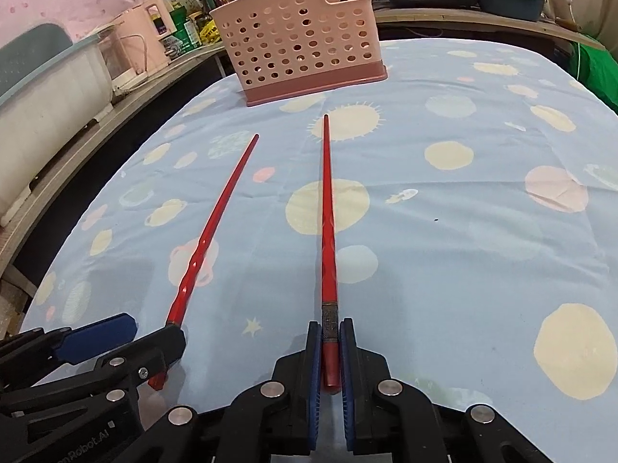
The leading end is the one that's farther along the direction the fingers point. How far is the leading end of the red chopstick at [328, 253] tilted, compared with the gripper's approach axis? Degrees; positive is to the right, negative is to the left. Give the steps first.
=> Ends: upper [325, 114]; lower [332, 393]
Axis, lower to upper (right, down, forward): (0.03, -0.70, 0.72)
Fingers: (0.07, -0.17, 0.98)
Result: -2
